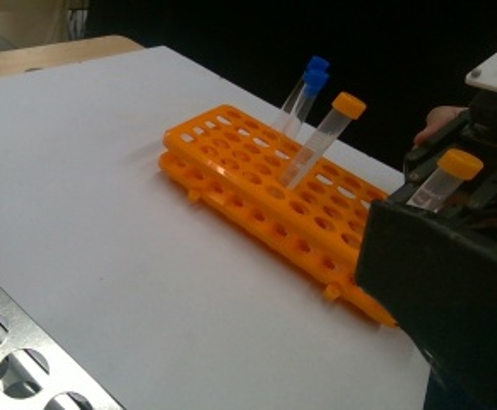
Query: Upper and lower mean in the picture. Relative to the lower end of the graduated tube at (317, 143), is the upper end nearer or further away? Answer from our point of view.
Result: Nearer
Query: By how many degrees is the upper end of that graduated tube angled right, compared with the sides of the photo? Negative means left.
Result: 39
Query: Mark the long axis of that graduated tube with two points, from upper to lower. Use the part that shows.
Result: (354, 97) and (284, 185)
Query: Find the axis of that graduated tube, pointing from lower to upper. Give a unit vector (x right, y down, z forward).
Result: x=0.51, y=-0.71, z=-0.49
